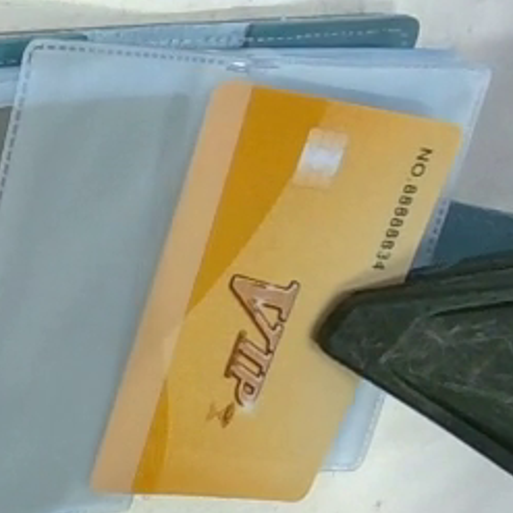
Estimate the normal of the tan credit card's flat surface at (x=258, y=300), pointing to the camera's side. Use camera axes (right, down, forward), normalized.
(0.50, 0.37, -0.79)
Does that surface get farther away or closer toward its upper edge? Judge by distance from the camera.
closer
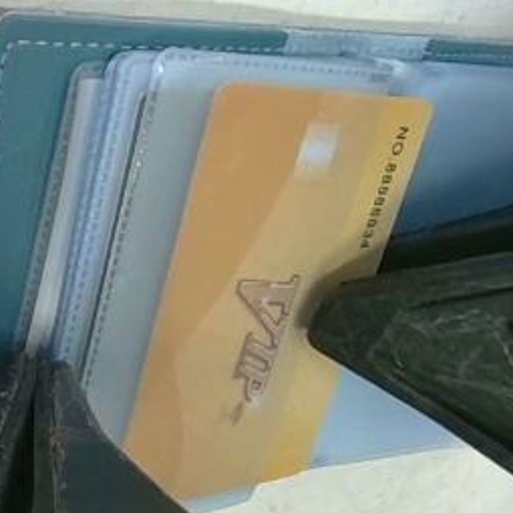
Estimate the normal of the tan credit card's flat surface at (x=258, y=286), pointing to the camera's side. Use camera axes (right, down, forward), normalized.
(0.60, 0.40, -0.70)
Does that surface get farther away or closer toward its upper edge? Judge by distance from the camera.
closer
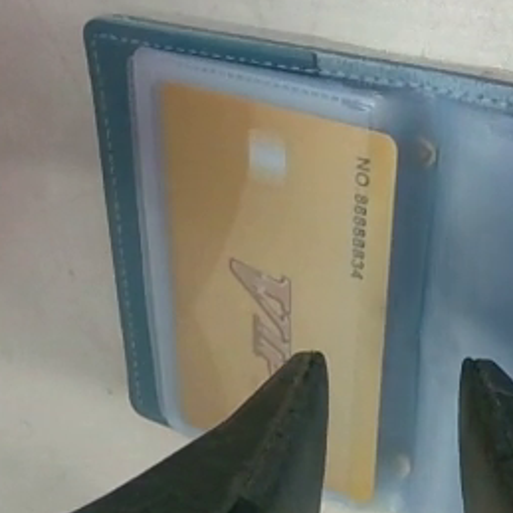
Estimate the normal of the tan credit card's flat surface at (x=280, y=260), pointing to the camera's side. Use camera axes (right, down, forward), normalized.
(-0.60, 0.37, -0.71)
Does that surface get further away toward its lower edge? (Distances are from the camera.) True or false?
true
